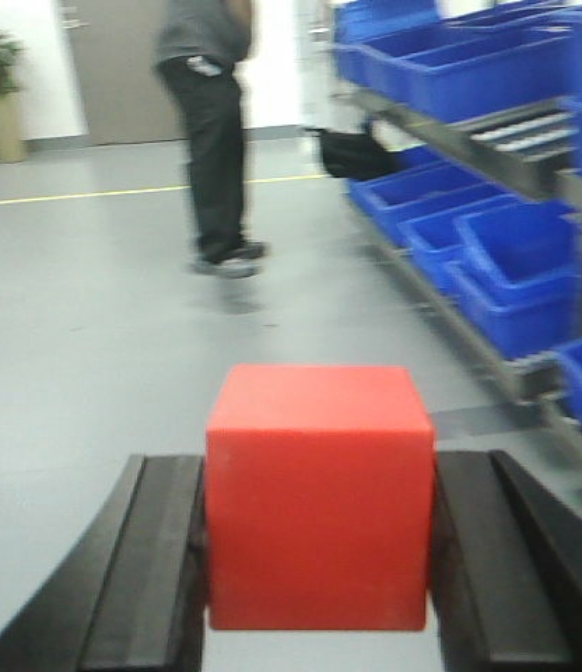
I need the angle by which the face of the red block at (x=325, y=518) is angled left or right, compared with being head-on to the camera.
Right by 3 degrees
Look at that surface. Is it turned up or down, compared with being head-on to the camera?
Down
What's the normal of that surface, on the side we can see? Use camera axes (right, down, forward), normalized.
(0.00, 0.38, -0.93)
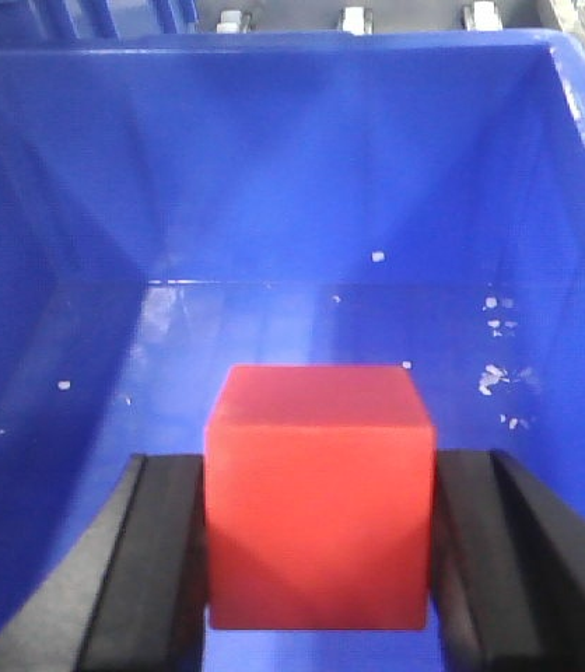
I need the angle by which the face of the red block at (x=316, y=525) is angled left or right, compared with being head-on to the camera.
0 degrees
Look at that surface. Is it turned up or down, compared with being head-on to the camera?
Down
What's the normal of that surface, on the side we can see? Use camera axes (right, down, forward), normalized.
(-0.03, 0.25, -0.97)
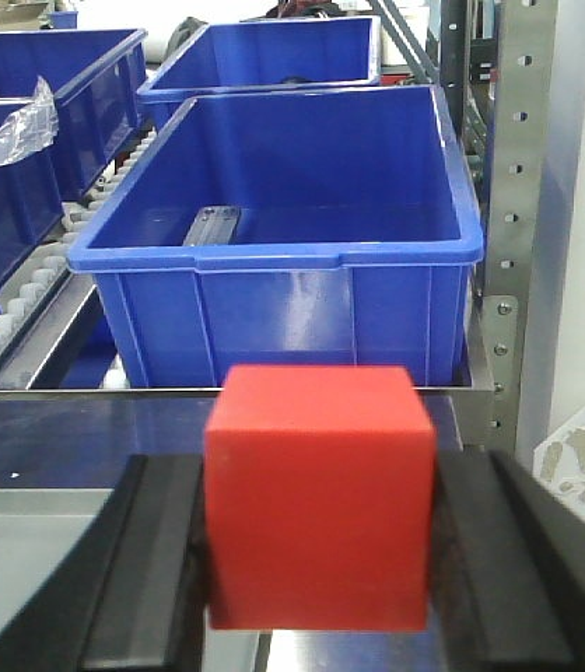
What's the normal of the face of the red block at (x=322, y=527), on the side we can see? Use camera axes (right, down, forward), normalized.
(0.07, 0.45, -0.89)
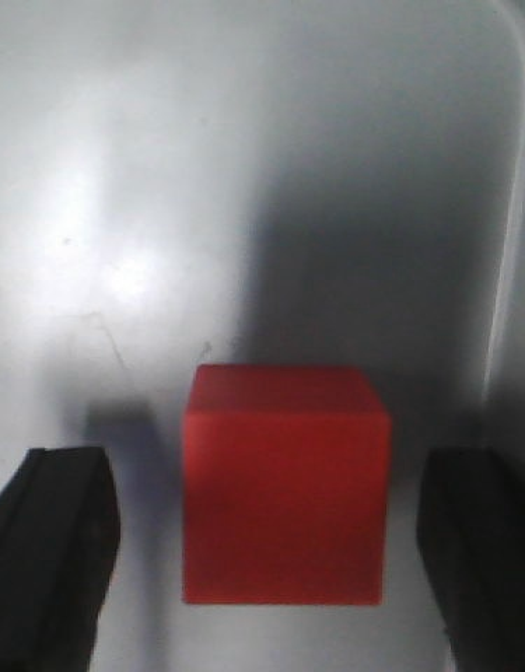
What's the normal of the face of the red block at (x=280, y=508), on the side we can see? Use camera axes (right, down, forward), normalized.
(-0.01, 0.14, -0.99)
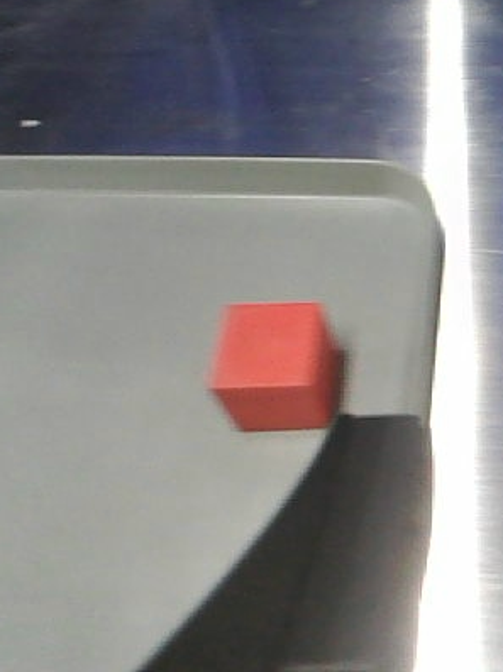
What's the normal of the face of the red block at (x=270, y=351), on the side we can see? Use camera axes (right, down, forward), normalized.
(-0.20, -0.52, -0.83)
